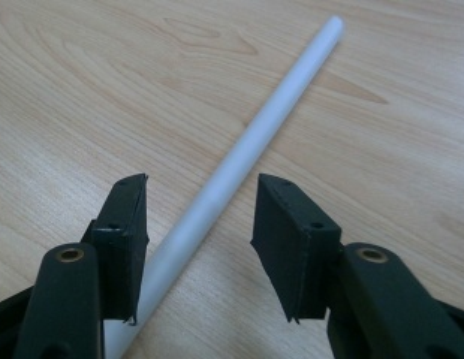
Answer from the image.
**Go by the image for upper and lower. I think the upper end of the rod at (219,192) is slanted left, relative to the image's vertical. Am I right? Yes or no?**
no

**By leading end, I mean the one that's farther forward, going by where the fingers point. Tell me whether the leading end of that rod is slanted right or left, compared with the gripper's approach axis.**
right

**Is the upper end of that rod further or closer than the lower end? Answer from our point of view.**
further

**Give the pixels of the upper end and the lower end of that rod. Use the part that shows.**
(337,16) and (106,358)

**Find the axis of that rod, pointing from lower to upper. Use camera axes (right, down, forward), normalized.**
[0.49, -0.74, 0.46]

